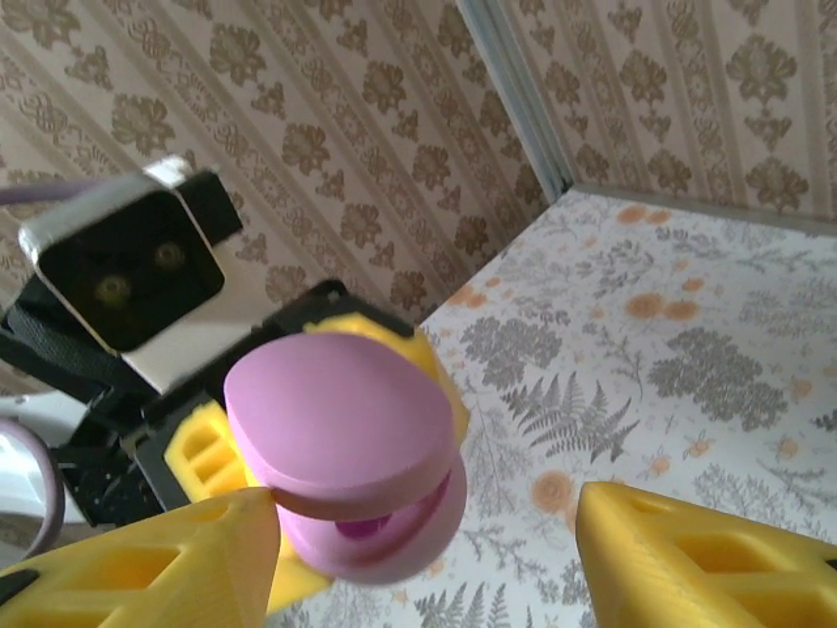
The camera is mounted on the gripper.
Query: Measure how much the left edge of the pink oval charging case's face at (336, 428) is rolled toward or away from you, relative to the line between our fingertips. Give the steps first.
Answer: Normal (right, down, forward): [0.06, -0.86, -0.51]
Line between the fingertips: [1.00, -0.02, -0.01]
Result: toward me by 4°
